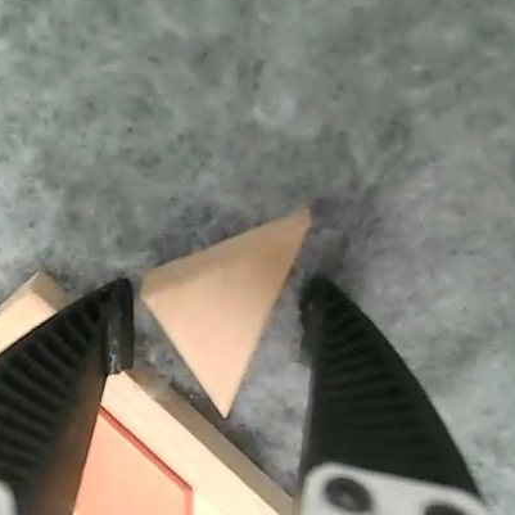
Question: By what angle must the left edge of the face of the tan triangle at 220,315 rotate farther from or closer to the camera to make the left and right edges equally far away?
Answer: Turn it farther from the camera by 2°

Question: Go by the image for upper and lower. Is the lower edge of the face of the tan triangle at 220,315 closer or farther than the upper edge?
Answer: Farther

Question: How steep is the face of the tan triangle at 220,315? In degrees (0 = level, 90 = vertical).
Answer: 4°

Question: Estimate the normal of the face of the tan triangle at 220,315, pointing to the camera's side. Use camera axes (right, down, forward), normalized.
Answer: [0.09, 0.41, -0.91]

